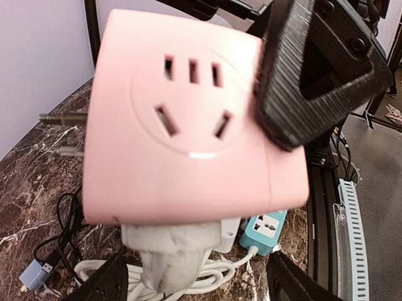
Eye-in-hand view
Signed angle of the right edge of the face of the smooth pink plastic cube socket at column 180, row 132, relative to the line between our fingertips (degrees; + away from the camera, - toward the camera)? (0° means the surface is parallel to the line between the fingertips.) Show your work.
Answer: Normal (right, down, forward): x=0.27, y=-0.17, z=-0.95
Line between the fingertips: x=1.00, y=-0.02, z=0.01
Result: 15
